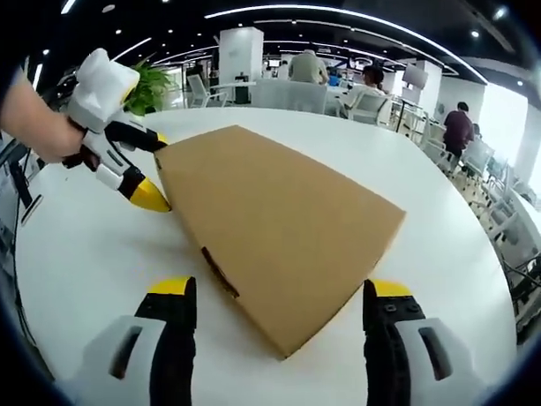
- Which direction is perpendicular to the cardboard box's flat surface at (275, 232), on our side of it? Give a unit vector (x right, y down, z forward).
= [-0.01, -0.74, -0.67]
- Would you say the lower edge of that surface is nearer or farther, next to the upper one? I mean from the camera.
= nearer
